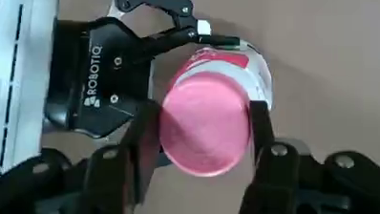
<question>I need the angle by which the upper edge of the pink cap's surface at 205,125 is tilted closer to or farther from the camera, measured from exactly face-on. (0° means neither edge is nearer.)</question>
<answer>closer by 13 degrees</answer>
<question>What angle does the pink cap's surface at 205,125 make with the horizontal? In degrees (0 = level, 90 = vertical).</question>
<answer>4 degrees</answer>
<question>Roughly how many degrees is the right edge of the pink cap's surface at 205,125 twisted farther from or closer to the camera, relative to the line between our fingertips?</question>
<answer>closer by 2 degrees</answer>
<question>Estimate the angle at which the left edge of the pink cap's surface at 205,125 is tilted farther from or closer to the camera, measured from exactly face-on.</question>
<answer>farther by 5 degrees</answer>
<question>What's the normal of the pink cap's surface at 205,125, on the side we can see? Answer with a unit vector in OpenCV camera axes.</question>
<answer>x=-0.13, y=0.18, z=-0.98</answer>
